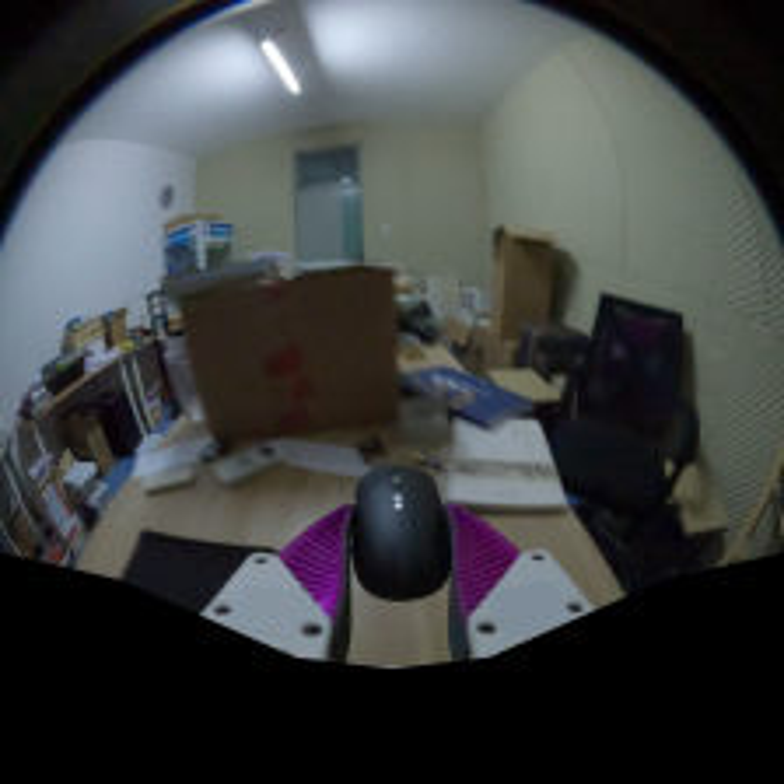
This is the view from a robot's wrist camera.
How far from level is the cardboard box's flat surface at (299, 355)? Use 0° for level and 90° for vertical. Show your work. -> Normal (right, down, forward): x=0.18, y=0.40, z=-0.90
Up: x=-0.04, y=-0.91, z=-0.42
Result: 90°.
